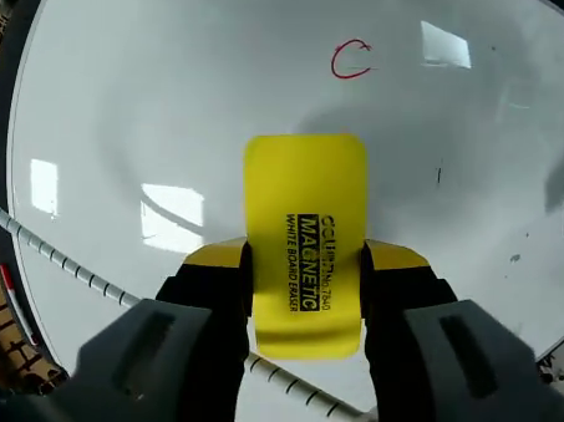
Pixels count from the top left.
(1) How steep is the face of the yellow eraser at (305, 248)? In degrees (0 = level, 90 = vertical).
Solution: 4 deg
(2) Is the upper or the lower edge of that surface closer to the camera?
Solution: the upper edge
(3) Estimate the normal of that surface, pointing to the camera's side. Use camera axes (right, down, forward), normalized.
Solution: [-0.08, 0.14, -0.99]
